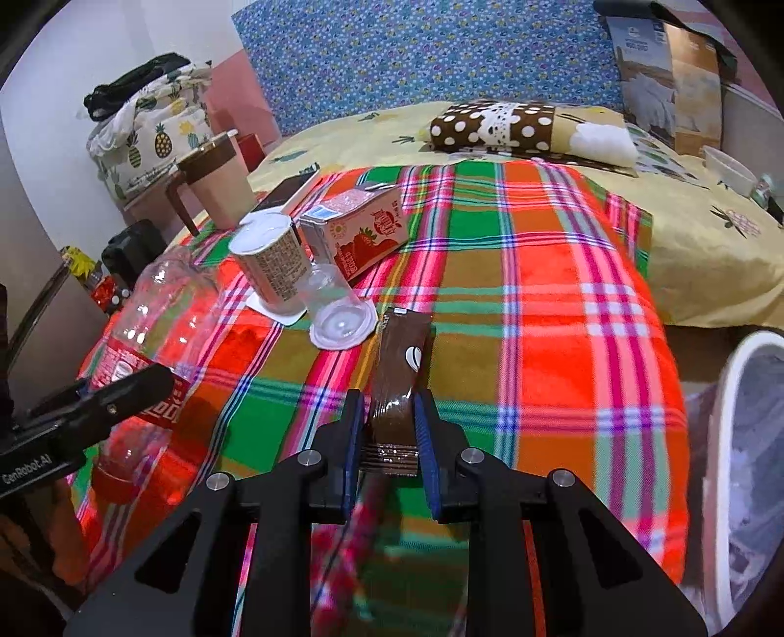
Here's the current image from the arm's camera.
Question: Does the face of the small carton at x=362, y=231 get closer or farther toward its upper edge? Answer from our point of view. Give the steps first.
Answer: Normal (right, down, forward): (0.65, 0.39, -0.65)
Result: Closer

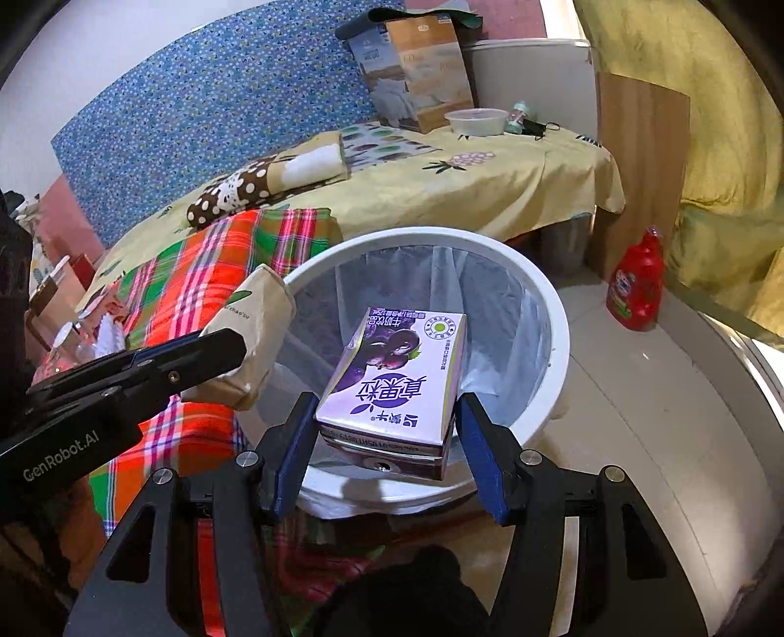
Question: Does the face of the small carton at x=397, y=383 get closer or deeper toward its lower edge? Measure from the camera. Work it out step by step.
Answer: Normal (right, down, forward): (-0.11, -0.77, -0.62)
Result: Closer

